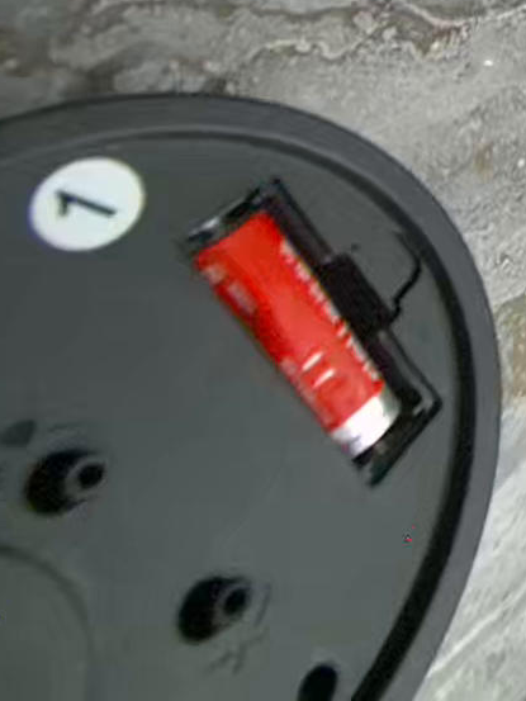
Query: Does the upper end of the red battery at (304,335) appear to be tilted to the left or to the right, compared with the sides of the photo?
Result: To the left.
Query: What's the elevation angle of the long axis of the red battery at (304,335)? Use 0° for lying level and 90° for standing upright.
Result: 1°.
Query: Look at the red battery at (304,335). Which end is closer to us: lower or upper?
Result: The upper end.
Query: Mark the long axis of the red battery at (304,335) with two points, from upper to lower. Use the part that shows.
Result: (224,228) and (381,440)
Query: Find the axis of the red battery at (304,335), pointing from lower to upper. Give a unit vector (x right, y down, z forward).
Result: (-0.57, -0.79, -0.24)
